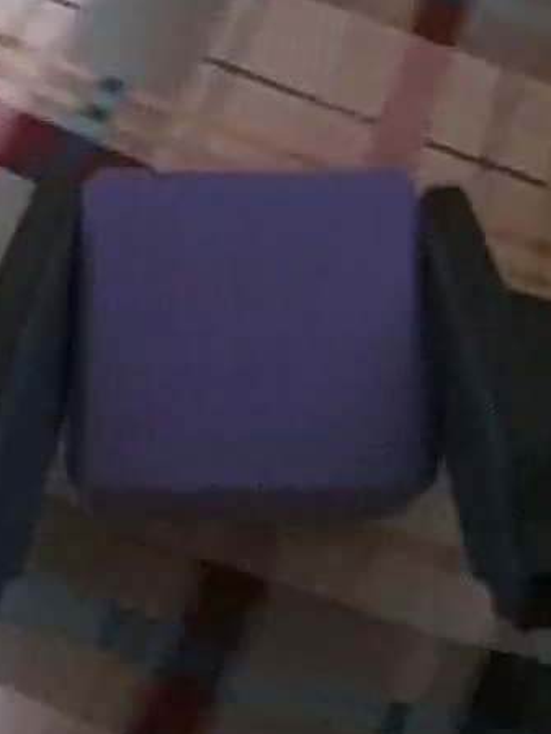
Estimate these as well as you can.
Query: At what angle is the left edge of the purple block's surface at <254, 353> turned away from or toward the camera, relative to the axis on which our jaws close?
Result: Away by 2 deg
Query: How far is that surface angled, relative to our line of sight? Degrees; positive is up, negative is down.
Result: 9
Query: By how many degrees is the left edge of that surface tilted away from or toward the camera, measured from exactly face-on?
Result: Away by 1 deg
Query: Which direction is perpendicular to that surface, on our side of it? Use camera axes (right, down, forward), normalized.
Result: [0.00, -0.15, -0.99]
